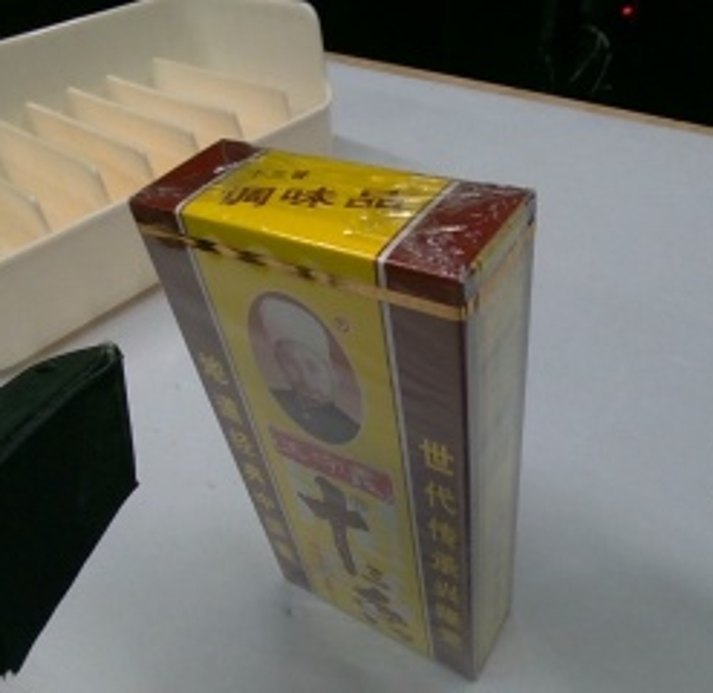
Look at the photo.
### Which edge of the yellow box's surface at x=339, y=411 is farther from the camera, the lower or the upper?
Lower

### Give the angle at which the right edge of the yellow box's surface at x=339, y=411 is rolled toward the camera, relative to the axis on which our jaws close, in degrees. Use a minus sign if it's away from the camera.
32

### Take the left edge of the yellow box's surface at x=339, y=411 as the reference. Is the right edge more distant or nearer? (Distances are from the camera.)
Nearer

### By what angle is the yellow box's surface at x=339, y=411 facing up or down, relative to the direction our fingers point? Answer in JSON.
{"direction": "down", "degrees": 25}

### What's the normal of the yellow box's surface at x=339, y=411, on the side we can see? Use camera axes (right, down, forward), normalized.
[-0.53, 0.61, -0.59]

